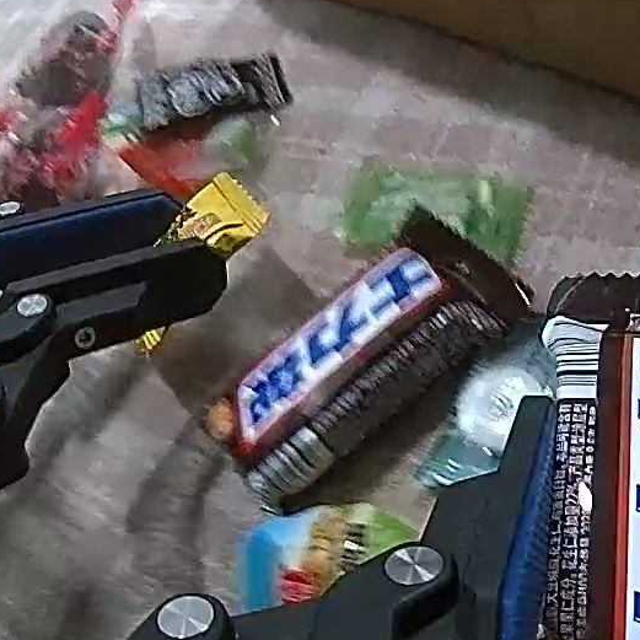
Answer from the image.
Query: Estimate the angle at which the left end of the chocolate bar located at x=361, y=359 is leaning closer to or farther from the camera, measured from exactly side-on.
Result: 4 degrees closer
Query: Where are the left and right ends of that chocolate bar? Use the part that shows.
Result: x=234, y=471 and x=491, y=248
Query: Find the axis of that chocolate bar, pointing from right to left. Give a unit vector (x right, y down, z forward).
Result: (-0.77, 0.64, -0.06)
